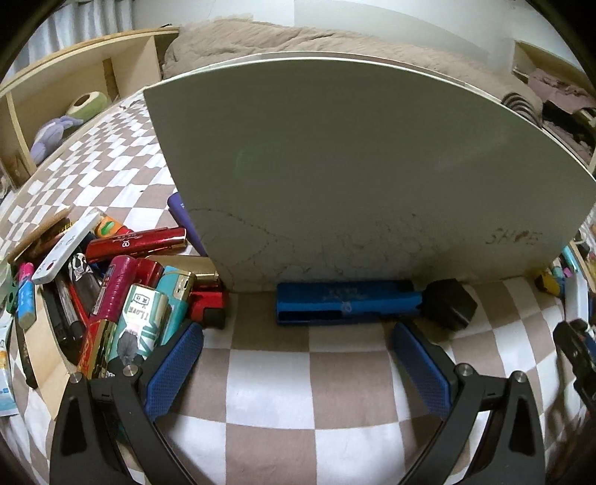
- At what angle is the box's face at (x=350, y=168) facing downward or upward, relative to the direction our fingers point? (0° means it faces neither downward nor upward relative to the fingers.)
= 37 degrees down.
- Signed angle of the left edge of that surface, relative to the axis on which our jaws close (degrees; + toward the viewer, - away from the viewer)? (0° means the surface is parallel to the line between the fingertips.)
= -1
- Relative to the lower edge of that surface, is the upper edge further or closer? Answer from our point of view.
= Closer.
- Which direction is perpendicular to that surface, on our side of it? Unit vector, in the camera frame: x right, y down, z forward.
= [0.00, 0.75, -0.66]
